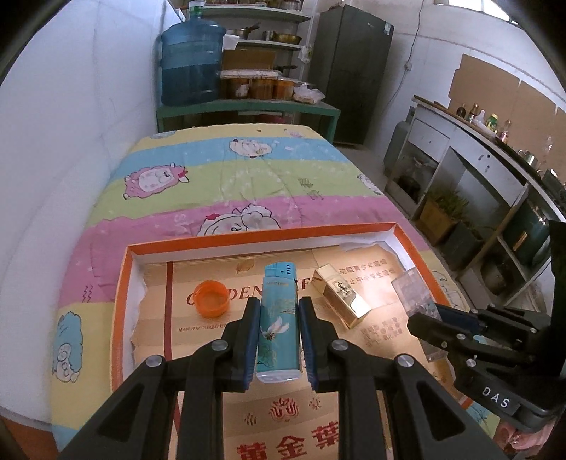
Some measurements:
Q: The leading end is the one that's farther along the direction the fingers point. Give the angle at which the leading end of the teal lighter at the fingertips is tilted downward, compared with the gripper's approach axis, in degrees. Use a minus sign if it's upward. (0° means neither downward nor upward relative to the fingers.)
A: -35
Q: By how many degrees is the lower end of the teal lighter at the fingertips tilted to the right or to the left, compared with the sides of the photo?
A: 2 degrees to the left
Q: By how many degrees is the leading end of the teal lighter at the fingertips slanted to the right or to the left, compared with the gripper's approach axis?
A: 2 degrees to the right
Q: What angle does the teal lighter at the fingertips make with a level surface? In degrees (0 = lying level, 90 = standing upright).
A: 3 degrees
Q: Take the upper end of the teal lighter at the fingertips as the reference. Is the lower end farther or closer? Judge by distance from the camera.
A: closer
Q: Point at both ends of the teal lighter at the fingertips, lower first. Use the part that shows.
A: (277, 383) and (281, 261)
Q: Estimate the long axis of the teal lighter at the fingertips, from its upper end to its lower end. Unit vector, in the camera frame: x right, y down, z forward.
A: x=-0.02, y=0.71, z=-0.70
